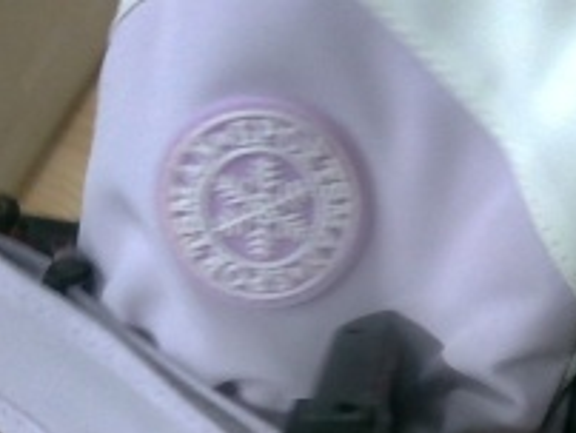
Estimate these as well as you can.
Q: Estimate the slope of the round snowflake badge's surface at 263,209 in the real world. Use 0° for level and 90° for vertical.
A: 41 degrees
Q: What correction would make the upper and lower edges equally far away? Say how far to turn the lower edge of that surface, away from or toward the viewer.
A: turn it toward the viewer by 3 degrees
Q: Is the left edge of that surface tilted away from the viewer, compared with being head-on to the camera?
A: yes
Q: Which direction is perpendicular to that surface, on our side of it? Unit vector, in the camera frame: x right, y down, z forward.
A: [-0.29, 0.06, -0.96]
